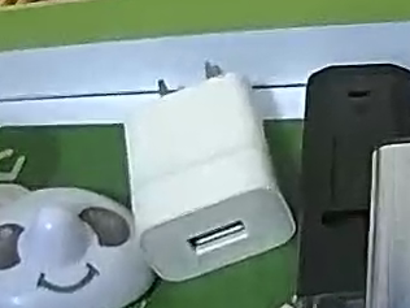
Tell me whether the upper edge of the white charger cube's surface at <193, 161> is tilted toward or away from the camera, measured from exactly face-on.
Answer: Away from the camera.
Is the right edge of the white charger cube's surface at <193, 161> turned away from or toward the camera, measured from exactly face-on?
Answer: Toward the camera.
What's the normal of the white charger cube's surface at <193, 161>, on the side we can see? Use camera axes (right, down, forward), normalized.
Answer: x=-0.37, y=-0.65, z=-0.67
